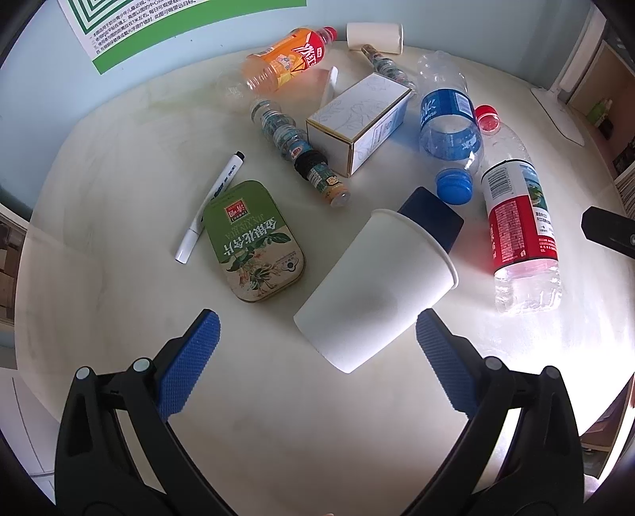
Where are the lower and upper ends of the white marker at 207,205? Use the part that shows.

178,261 and 240,152

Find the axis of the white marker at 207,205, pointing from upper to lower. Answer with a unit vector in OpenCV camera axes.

[-0.38, 0.90, -0.23]

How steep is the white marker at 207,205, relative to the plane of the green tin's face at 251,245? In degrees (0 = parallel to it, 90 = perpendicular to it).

1°.

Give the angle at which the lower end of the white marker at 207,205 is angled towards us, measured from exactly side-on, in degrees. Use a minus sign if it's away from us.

13

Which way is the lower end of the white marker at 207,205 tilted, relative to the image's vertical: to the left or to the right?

To the left.

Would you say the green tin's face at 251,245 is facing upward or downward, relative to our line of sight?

Upward.

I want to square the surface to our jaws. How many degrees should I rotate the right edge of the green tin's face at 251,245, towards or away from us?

Turn it away from us by 3°.

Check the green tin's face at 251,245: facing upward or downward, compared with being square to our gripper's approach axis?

Upward.

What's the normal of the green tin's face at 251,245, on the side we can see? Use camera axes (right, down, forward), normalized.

[-0.04, -0.29, -0.96]

